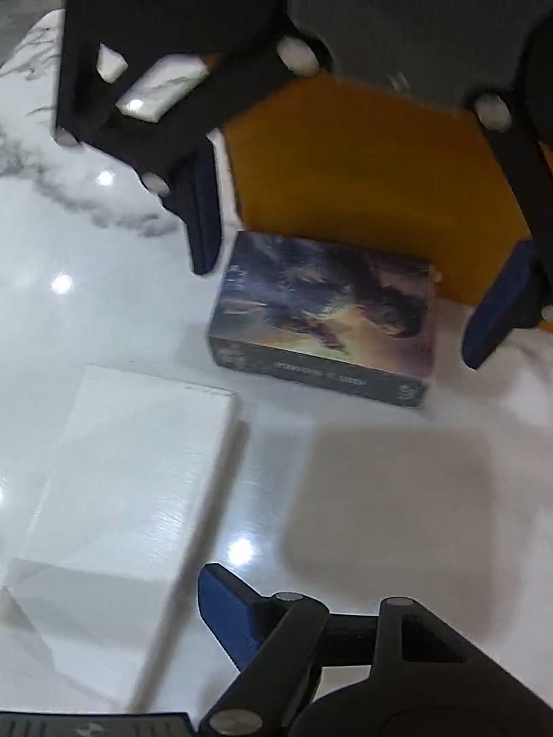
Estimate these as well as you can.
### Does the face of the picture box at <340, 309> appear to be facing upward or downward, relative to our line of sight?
up

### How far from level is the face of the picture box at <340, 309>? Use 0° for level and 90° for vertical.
1 degree

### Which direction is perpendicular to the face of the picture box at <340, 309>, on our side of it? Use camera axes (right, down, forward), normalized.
(-0.03, -0.46, -0.89)

